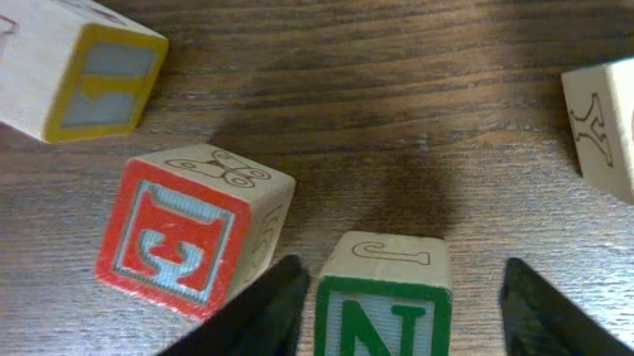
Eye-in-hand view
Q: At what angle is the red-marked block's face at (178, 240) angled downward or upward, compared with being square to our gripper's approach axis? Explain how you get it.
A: Normal (right, down, forward): x=-0.22, y=0.16, z=-0.96
Fingers: x=0.18, y=-0.52, z=0.83
Result: 22° upward.
